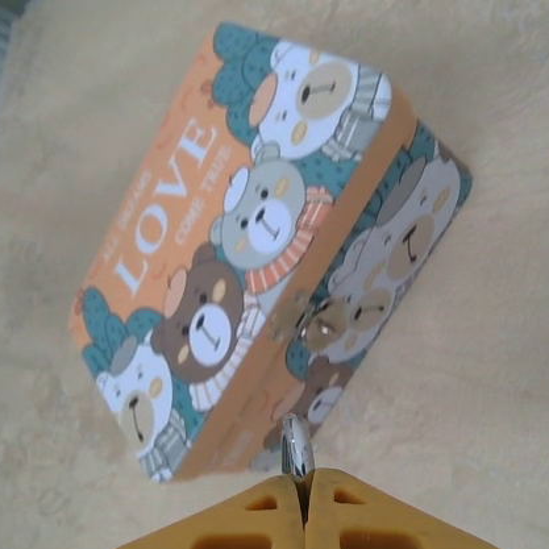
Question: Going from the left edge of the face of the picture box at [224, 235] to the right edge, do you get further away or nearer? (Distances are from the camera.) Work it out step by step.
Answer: Normal (right, down, forward): (-0.68, -0.24, -0.70)
Result: nearer

